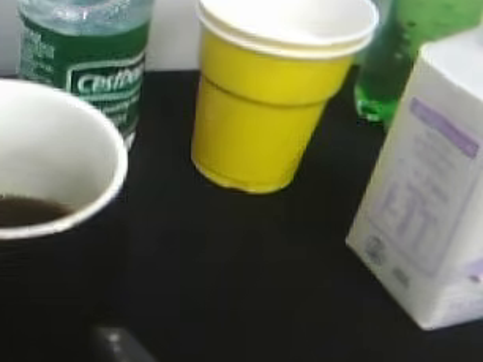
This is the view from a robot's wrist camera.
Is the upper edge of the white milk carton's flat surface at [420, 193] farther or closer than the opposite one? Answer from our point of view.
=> Closer.
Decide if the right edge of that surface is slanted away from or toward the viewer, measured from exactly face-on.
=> Toward.
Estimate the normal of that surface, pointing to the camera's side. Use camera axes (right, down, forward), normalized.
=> x=-0.86, y=0.13, z=-0.50
